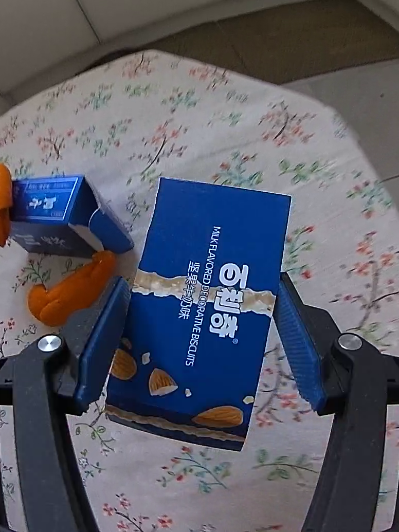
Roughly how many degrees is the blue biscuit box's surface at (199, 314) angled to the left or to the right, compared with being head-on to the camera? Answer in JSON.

{"direction": "left", "degrees": 7}

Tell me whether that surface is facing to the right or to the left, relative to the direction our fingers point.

Left.

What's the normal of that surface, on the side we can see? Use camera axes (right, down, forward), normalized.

[-0.13, -0.25, -0.96]

